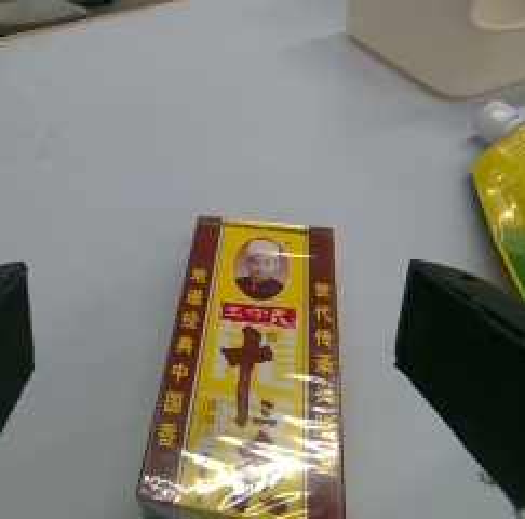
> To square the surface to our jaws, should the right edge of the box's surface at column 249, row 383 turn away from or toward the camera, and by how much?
Turn it 3 deg away from the camera
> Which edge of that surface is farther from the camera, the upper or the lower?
Upper
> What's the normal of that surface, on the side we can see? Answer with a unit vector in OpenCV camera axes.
[0.11, -0.67, -0.74]
